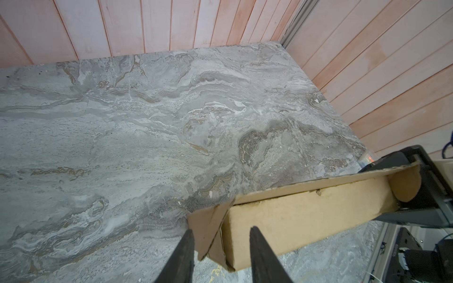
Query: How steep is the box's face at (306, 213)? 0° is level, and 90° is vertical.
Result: 10 deg.
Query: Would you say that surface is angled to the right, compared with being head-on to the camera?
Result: Yes.
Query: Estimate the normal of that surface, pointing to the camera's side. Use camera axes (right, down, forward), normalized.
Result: x=0.38, y=-0.30, z=-0.88
